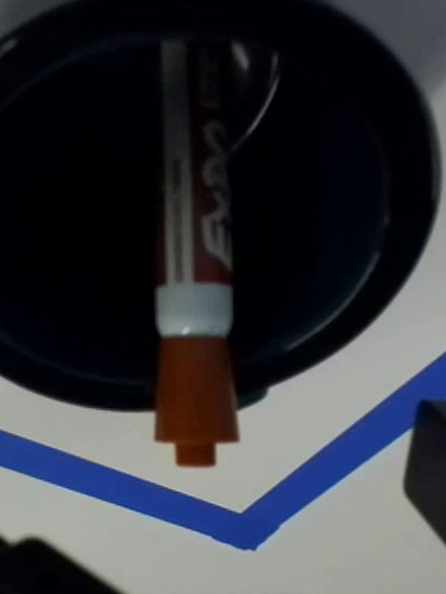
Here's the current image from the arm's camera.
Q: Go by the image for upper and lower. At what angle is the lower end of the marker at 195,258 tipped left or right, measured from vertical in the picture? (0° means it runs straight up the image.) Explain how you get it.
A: Ends: lower 192,466; upper 198,39
Result: Left by 1°
